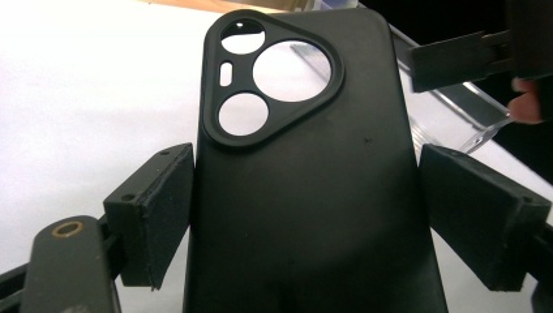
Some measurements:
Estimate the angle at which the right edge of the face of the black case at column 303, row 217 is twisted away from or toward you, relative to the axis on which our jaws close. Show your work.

Normal (right, down, forward): x=-0.05, y=-0.20, z=-0.98
Line between the fingertips: x=1.00, y=0.00, z=0.00
Result: toward by 3°

